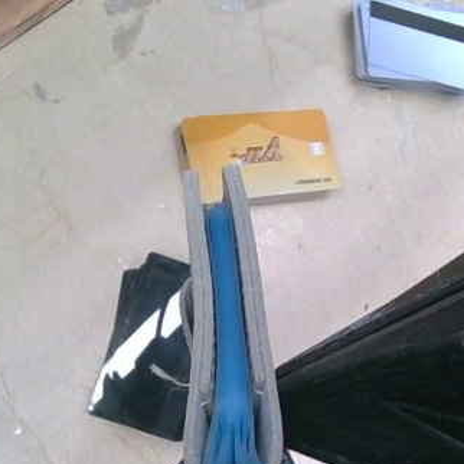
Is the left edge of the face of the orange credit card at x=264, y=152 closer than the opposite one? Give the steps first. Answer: Normal (right, down, forward): [0.21, -0.30, -0.93]
Result: Yes.
